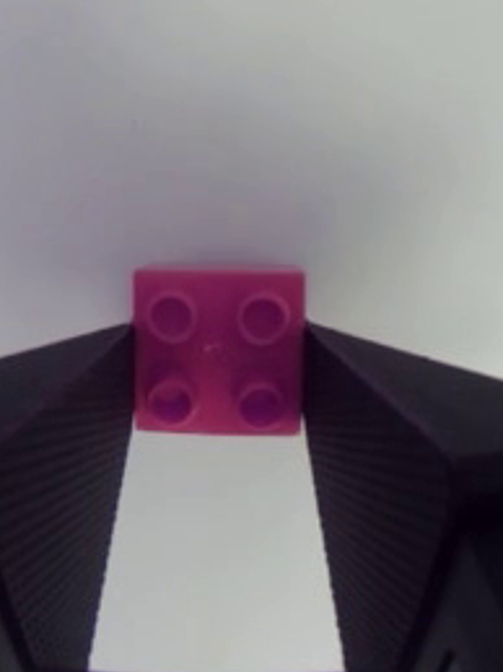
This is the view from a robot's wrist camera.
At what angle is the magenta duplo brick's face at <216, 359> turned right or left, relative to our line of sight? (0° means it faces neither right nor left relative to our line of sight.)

4 degrees left

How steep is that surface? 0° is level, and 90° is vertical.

6 degrees

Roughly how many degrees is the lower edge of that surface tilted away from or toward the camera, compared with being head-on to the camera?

14 degrees away from the camera

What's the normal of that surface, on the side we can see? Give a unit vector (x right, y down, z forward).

(-0.01, 0.21, -0.98)

